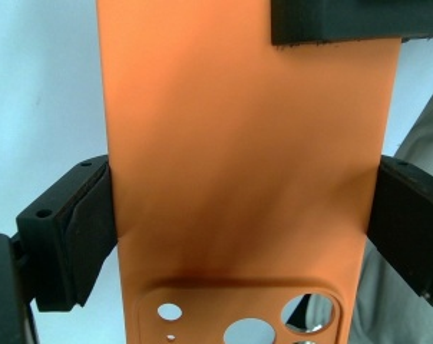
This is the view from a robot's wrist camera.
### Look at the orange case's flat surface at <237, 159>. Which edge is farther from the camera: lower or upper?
The lower edge

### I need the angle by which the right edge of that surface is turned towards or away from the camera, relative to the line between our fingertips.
1 deg away from the camera

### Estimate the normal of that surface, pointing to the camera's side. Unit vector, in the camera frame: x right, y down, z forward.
[0.00, 0.27, -0.96]

